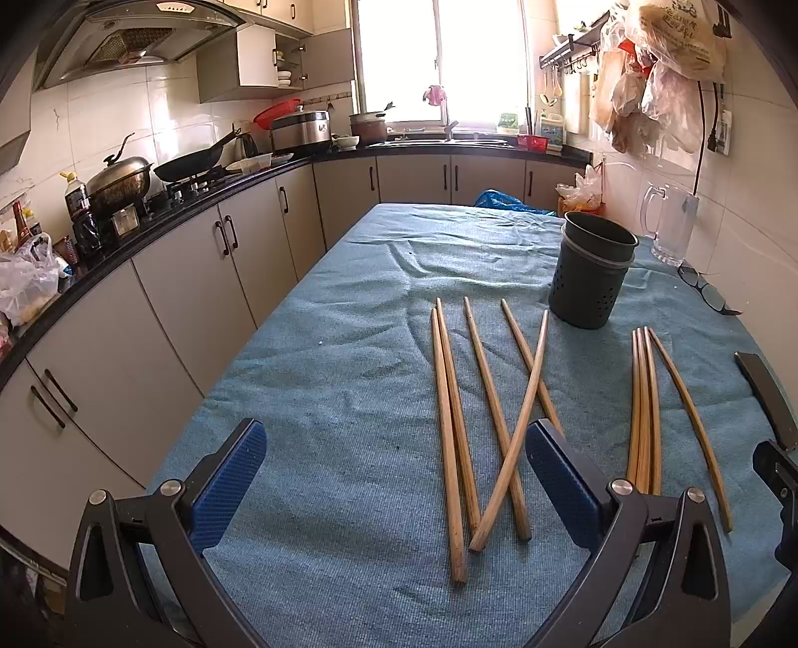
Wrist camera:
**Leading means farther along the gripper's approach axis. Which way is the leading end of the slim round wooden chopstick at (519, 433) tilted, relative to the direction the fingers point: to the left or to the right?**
Right.

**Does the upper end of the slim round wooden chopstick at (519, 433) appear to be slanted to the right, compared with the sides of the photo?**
Yes.

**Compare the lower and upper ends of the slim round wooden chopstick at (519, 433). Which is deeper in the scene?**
Upper.

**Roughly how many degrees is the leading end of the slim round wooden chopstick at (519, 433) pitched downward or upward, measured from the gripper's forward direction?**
22 deg up.

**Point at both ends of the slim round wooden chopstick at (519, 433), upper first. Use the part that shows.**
(548, 310) and (474, 551)

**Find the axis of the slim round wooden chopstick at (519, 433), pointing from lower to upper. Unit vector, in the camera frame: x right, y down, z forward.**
[0.48, -0.50, 0.72]

